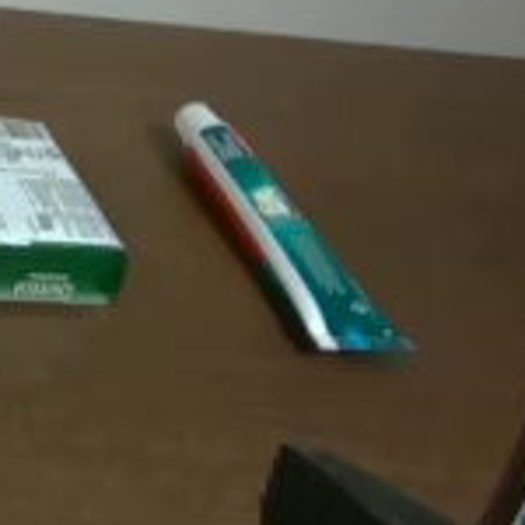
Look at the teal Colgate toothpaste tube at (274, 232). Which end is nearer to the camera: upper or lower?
lower
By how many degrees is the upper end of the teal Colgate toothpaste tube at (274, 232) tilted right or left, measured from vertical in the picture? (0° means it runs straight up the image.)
left by 36 degrees
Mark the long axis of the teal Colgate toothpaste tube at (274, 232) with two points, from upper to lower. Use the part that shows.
(184, 107) and (373, 367)
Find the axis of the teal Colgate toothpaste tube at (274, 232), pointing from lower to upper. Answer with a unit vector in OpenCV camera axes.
x=-0.40, y=-0.66, z=0.64
